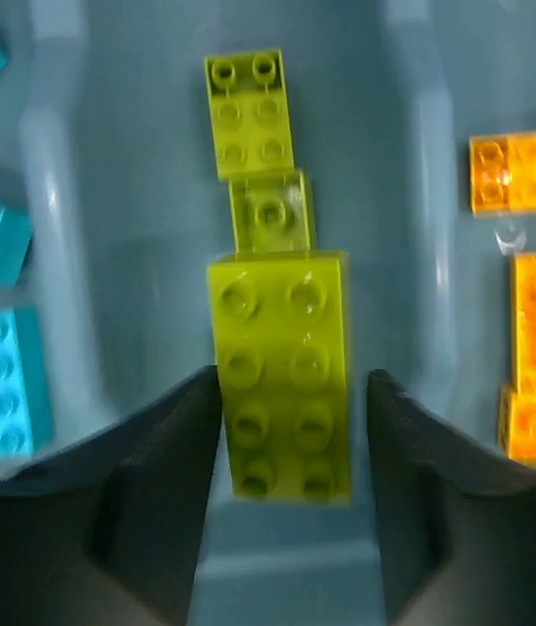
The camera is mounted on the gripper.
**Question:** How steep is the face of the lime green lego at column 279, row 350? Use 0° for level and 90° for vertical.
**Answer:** 13 deg

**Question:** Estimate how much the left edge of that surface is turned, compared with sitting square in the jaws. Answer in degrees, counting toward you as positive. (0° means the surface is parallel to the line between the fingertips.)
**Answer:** -8

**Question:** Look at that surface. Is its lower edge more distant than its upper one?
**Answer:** Yes

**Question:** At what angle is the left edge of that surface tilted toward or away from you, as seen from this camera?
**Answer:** 12 deg away from me

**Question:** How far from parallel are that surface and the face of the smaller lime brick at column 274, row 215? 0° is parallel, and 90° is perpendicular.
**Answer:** 11 deg

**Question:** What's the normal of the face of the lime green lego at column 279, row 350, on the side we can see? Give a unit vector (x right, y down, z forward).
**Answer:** (-0.22, 0.21, -0.95)

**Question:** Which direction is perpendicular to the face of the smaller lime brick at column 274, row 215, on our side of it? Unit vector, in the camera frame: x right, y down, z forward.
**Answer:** (-0.14, 0.04, -0.99)

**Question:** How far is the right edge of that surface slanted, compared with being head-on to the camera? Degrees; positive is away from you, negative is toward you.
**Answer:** -7

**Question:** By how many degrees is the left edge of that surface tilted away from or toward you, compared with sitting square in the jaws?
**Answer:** 3 deg away from me

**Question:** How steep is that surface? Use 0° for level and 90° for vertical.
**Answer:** 5 deg

